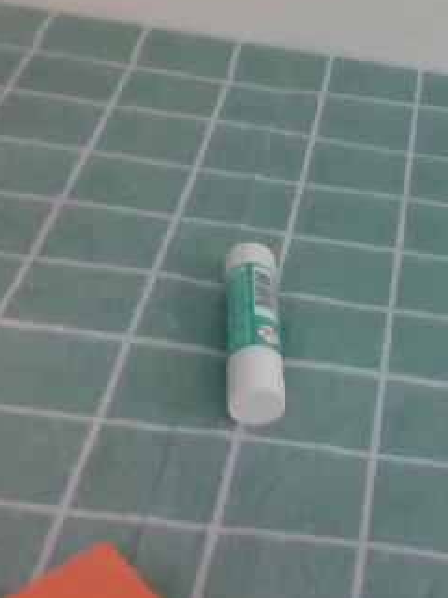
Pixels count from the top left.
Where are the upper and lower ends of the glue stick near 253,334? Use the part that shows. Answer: 248,243 and 258,425
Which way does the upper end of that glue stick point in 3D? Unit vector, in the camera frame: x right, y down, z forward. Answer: (-0.02, -0.66, 0.75)
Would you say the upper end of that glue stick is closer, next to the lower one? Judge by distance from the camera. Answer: No
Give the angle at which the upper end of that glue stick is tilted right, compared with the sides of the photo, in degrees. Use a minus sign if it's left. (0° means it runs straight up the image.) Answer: -3
